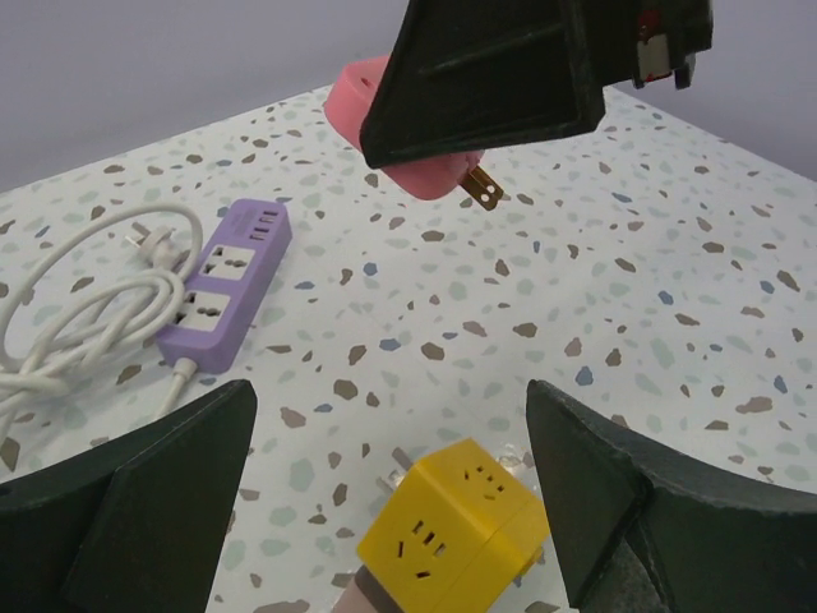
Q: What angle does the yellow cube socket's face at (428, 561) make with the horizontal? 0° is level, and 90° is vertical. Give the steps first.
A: Normal (right, down, forward): (-0.51, -0.06, -0.86)
Up: (0.04, -0.65, -0.76)
Result: 48°
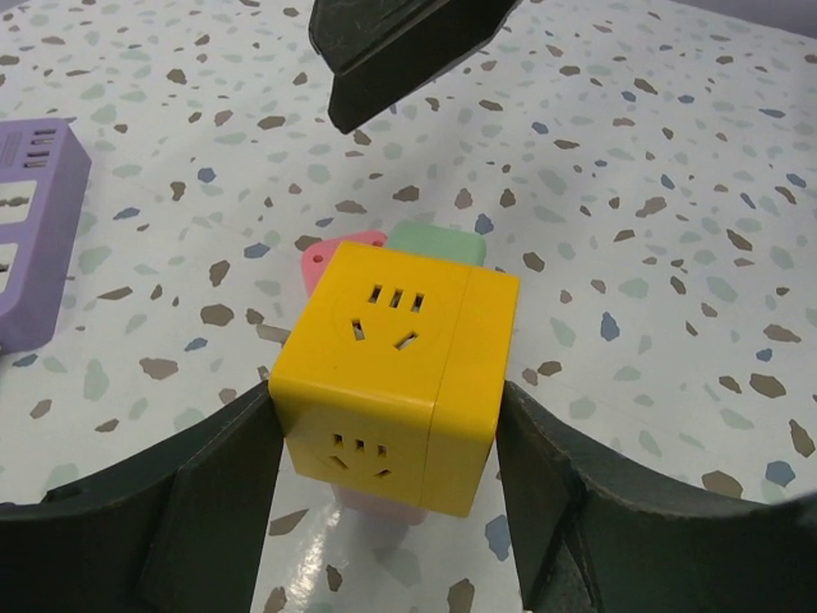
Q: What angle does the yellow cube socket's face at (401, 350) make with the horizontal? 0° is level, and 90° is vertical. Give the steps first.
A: Normal (right, down, forward): (0.02, -0.66, -0.75)
Up: (0.04, -0.57, -0.82)
Result: 6°
